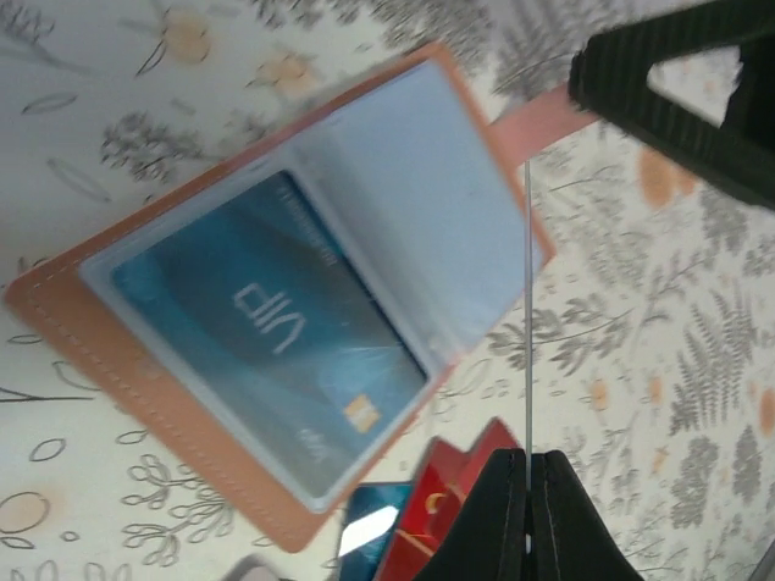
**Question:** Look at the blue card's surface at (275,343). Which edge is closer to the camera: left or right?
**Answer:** the left edge

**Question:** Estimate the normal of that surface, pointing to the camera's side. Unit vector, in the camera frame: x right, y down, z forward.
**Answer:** [0.53, -0.01, -0.85]

